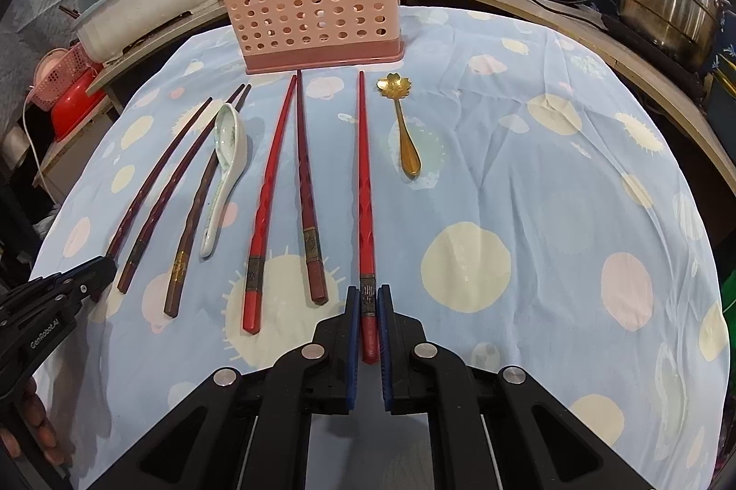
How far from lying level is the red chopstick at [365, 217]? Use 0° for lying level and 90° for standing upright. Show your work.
Ends: upper [361, 71]; lower [370, 364]
Axis, lower to upper (right, down, forward): (-0.03, -0.86, 0.51)
Up: (-0.09, -0.48, -0.87)
Result: 2°
